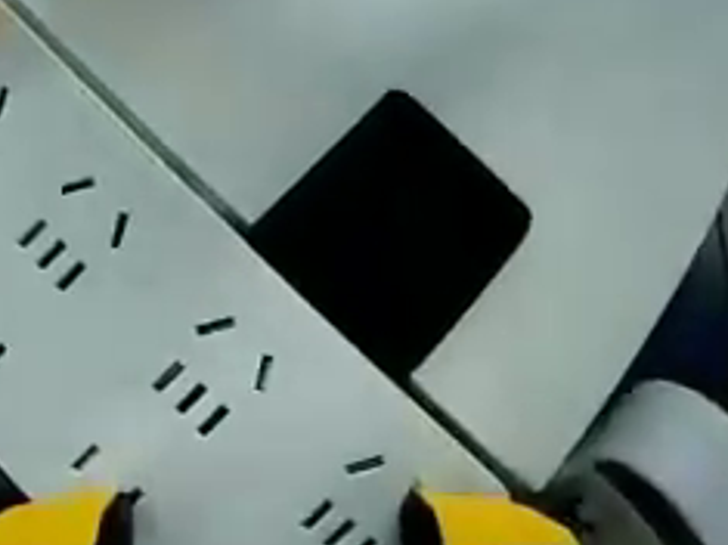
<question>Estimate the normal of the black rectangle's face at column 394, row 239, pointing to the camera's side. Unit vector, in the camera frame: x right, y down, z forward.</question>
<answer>x=0.22, y=-0.15, z=-0.96</answer>
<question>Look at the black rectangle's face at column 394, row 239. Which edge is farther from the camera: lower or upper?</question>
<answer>Upper.</answer>
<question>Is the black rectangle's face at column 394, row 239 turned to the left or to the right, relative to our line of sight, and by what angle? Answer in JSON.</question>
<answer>{"direction": "right", "degrees": 16}</answer>
